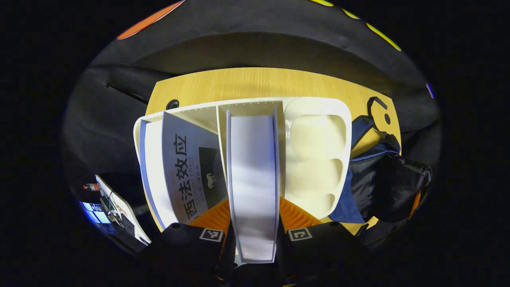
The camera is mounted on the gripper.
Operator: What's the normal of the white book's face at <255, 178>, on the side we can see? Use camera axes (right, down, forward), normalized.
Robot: [0.01, -0.13, -0.99]
